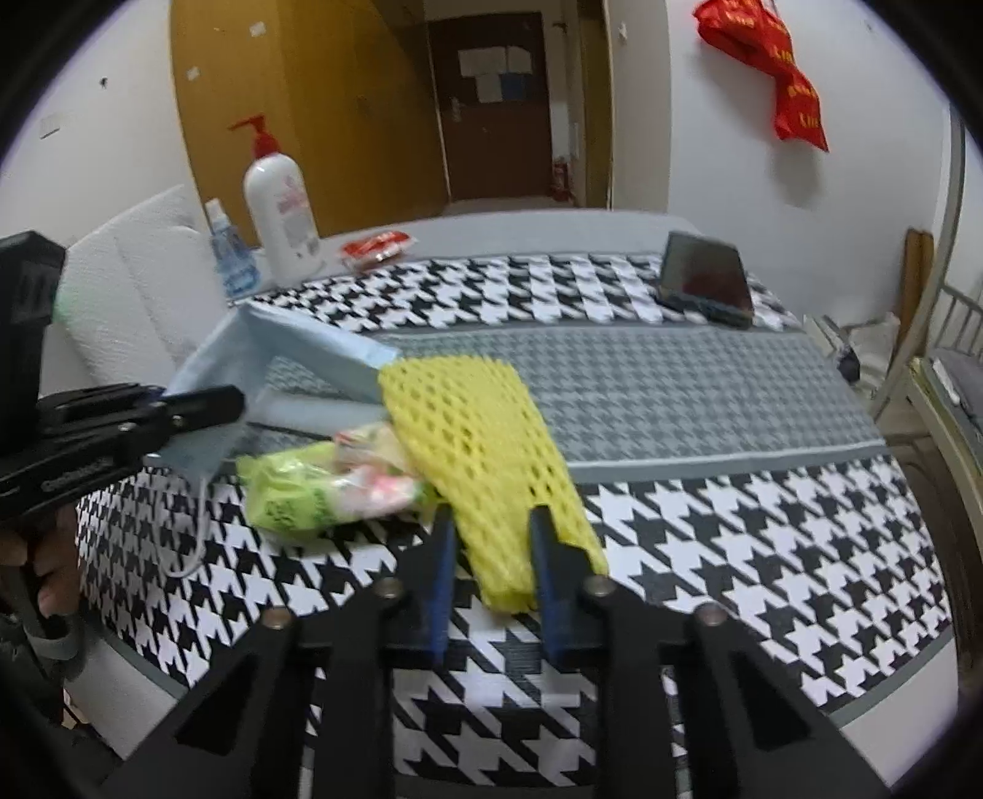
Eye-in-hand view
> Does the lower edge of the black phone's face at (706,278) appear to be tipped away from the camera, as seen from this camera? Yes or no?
no
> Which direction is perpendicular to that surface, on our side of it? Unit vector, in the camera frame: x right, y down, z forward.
(-0.11, -0.71, -0.69)
